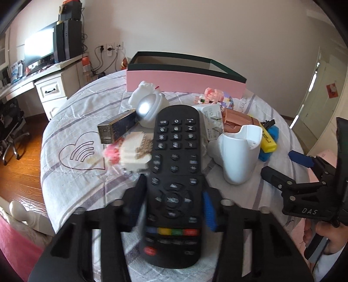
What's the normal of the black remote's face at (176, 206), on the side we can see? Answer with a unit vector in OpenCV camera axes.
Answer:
(-0.03, -0.58, -0.81)
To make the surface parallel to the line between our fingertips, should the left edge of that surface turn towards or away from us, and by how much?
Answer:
turn it towards us by 4°
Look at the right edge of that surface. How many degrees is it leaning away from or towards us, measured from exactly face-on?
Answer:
towards by 1°
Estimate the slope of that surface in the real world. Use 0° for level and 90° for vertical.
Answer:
13°
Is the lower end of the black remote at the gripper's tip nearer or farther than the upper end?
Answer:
nearer
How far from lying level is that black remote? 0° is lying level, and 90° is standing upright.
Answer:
11°
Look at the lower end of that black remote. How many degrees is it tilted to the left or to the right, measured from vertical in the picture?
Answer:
left by 2°
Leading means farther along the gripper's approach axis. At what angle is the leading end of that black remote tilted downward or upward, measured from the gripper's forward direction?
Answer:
up by 41°
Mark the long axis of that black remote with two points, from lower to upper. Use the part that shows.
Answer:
(172, 268) and (177, 104)
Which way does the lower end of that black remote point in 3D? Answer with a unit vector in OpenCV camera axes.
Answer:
(-0.03, 0.82, -0.57)
